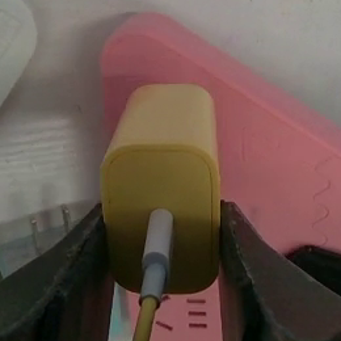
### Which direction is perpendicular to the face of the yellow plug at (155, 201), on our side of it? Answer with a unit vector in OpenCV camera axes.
[-0.10, 0.41, -0.91]

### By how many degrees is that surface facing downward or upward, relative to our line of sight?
Down by 28 degrees.

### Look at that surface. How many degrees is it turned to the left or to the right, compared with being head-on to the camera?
Left by 8 degrees.

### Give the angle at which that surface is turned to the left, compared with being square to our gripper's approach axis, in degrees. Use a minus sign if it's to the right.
4

